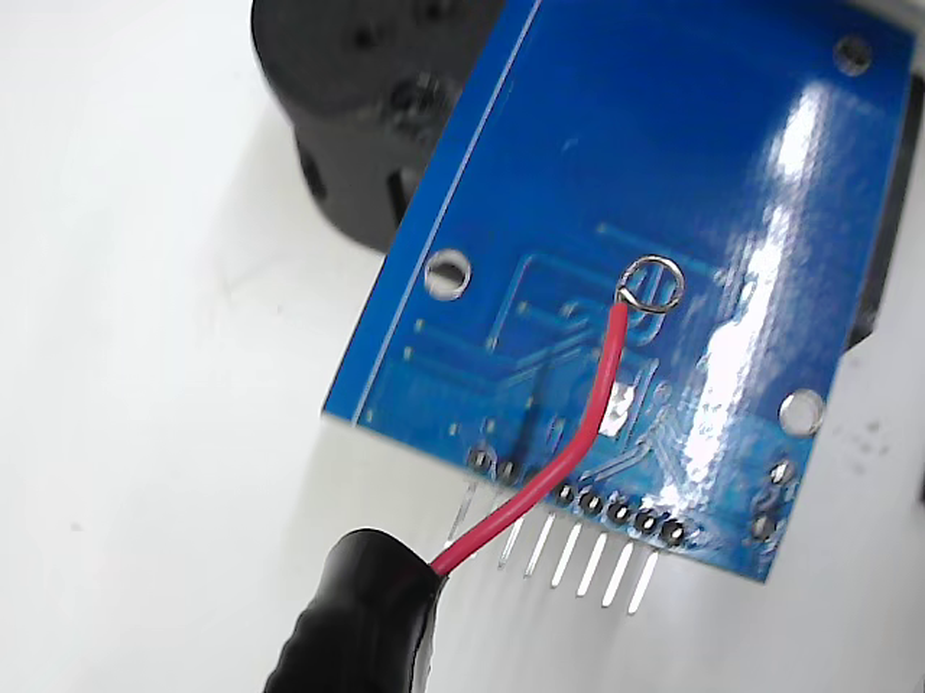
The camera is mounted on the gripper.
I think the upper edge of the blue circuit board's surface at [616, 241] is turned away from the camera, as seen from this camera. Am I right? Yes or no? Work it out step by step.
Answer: Normal (right, down, forward): [0.01, -0.24, -0.97]
Result: yes
